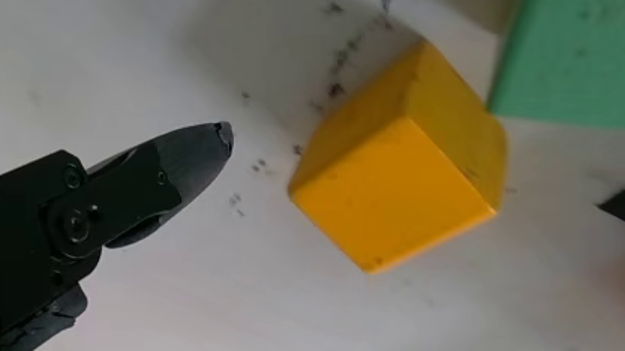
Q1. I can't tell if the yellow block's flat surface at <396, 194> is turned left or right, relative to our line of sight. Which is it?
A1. Left

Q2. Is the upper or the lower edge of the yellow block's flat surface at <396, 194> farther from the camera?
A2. The lower edge

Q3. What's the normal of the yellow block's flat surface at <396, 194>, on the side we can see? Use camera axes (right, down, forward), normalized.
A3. x=-0.25, y=0.54, z=-0.80

